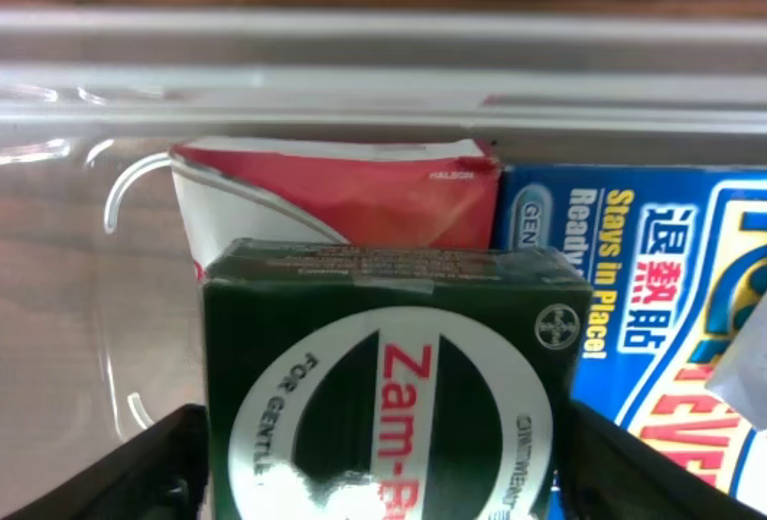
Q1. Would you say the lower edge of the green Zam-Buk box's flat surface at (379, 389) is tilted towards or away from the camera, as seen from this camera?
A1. Away from the camera.

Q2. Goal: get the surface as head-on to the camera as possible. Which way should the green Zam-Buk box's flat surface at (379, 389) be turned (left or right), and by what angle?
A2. Turn it left by 6°.

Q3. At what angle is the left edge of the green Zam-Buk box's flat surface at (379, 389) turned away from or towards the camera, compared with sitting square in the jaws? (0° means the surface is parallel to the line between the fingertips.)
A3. Towards the camera by 5°.

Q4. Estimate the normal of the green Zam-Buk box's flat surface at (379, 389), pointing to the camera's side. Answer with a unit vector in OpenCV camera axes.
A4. x=0.10, y=0.21, z=-0.97

